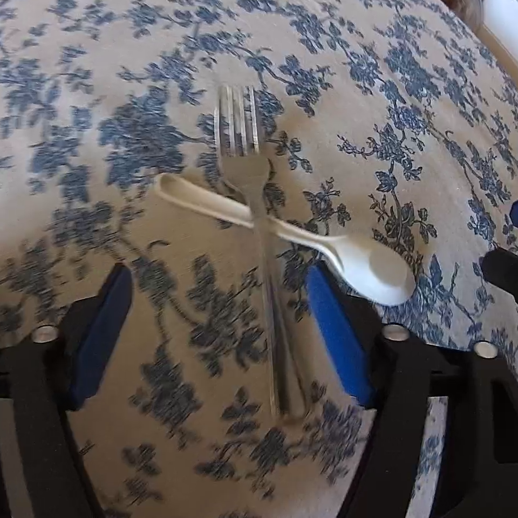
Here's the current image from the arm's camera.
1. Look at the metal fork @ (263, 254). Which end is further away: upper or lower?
the upper end
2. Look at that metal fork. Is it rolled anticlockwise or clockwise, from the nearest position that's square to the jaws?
anticlockwise
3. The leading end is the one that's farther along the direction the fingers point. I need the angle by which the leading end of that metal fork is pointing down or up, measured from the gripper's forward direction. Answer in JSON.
{"direction": "up", "degrees": 50}
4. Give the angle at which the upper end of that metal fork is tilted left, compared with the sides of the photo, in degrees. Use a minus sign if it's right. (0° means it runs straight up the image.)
11
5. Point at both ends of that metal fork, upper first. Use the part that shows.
(227, 85) and (293, 422)
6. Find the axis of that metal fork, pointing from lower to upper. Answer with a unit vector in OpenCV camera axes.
[-0.19, -0.97, 0.18]
